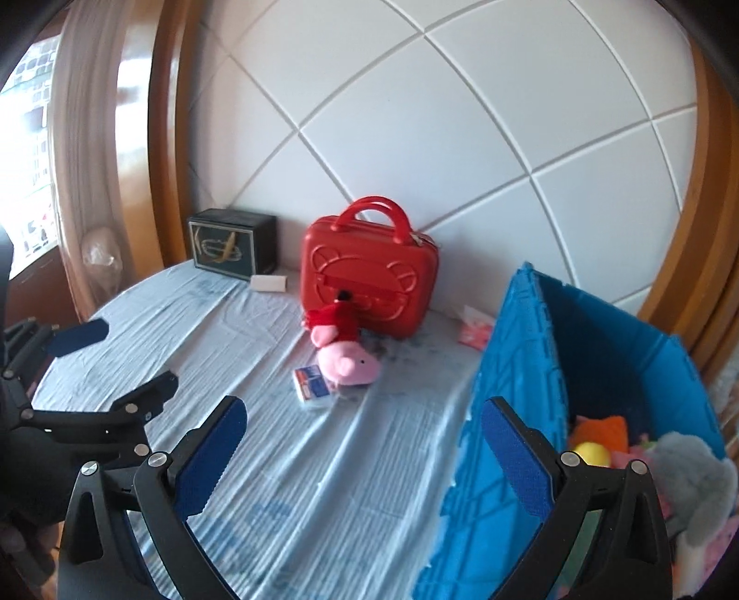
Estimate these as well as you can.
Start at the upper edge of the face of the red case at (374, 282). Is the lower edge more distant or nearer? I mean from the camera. More distant.
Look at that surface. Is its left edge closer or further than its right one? Further.
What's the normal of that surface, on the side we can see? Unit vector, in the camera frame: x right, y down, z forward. (-0.19, 0.44, -0.88)
